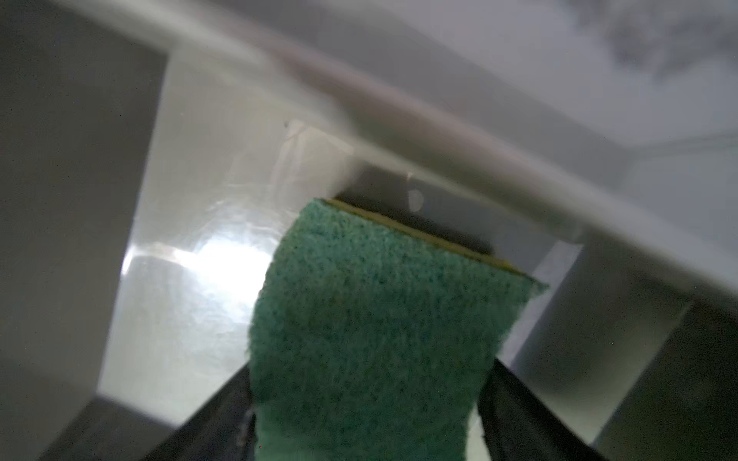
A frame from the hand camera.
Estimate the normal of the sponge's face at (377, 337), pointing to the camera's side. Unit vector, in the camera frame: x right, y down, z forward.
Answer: (-0.01, 0.14, -0.99)
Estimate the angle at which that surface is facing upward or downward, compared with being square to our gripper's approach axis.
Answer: Upward by 20°
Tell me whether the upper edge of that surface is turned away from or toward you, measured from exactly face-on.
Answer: Toward me
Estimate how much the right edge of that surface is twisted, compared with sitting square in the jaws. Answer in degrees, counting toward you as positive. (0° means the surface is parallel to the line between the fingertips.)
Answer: 0
